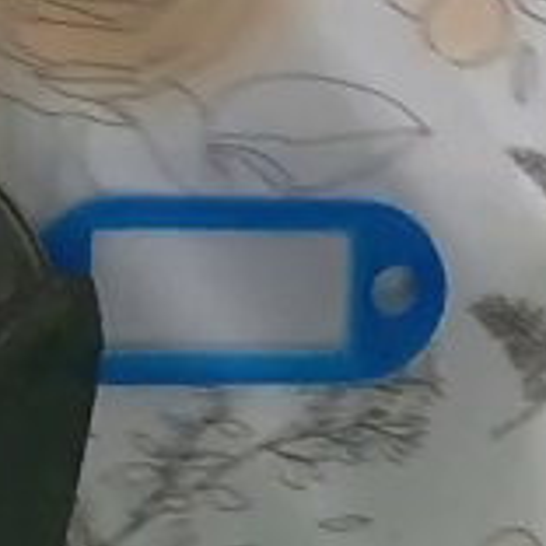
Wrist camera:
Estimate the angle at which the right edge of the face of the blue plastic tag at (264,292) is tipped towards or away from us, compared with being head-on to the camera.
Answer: away by 8°
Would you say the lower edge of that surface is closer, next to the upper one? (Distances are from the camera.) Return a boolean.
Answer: false
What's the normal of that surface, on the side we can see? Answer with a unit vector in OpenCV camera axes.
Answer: (0.14, 0.14, -0.98)
